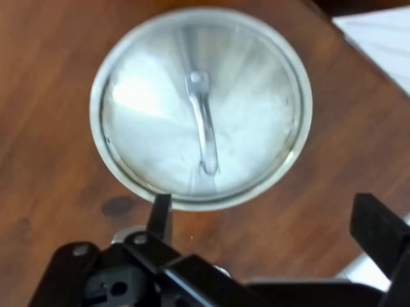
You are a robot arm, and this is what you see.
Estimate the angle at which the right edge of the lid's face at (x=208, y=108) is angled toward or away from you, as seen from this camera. Away by 7 deg
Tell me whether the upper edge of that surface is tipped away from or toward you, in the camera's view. Toward
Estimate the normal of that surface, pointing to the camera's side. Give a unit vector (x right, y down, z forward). x=0.10, y=0.50, z=-0.86
